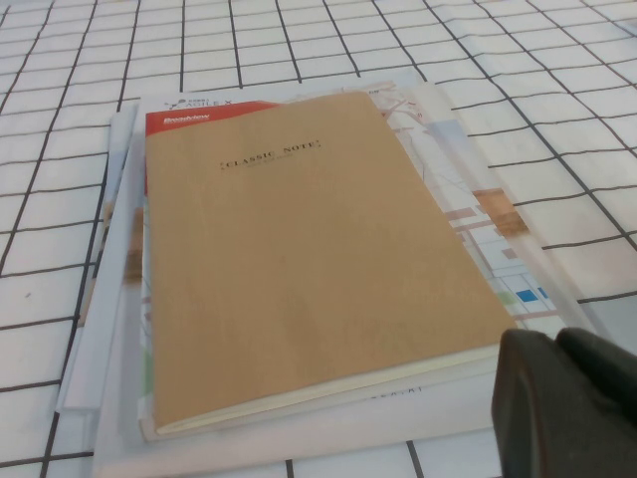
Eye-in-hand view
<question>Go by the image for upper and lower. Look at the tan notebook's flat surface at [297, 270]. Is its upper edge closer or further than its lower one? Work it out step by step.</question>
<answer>Normal (right, down, forward): [-0.09, -0.75, -0.66]
Result: Further.</answer>
